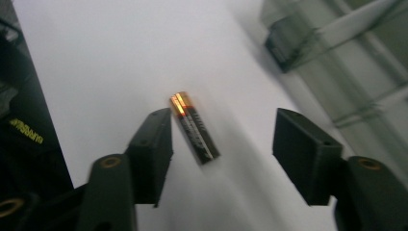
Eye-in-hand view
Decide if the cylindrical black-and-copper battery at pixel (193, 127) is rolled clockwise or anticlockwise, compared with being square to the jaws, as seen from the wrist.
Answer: anticlockwise
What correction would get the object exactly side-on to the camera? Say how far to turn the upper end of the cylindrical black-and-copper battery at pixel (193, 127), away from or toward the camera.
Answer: turn it toward the camera by 12 degrees
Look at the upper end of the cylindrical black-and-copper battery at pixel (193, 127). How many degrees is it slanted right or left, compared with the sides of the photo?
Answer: left by 27 degrees
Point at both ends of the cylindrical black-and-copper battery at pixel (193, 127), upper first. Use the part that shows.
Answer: (176, 93) and (210, 160)
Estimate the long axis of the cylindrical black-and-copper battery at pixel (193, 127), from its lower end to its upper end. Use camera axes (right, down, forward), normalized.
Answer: (-0.46, -0.86, 0.22)
